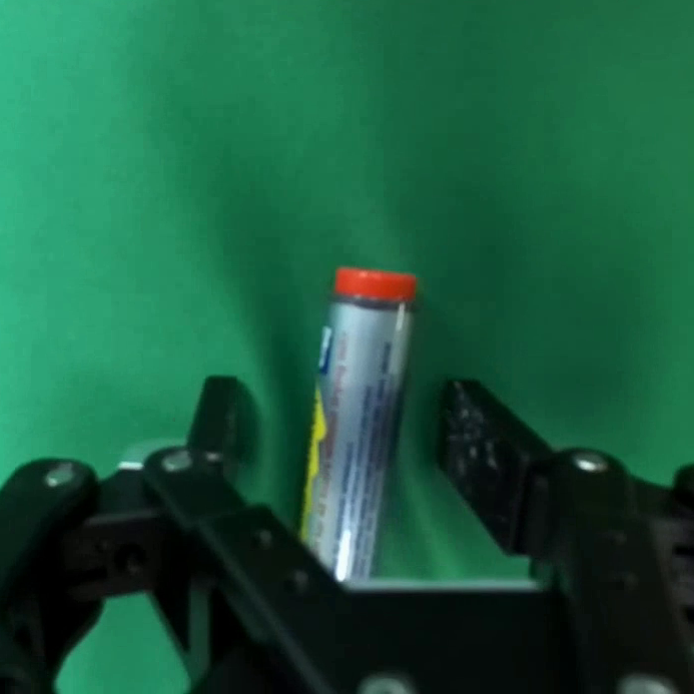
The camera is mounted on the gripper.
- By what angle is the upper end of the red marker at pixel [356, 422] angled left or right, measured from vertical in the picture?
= Right by 8 degrees.
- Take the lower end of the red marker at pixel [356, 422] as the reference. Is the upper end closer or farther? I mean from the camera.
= Closer.
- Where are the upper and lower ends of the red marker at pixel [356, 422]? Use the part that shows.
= [378, 270] and [333, 578]
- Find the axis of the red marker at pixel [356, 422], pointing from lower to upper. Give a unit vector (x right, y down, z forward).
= [0.14, -0.98, -0.17]
